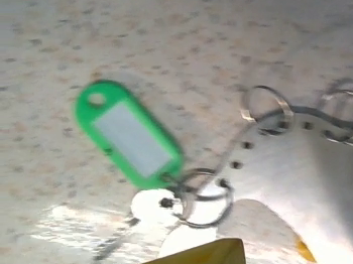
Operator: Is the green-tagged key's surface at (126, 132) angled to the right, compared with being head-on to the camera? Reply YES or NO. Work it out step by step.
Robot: Normal (right, down, forward): x=-0.13, y=0.18, z=-0.98
Result: NO
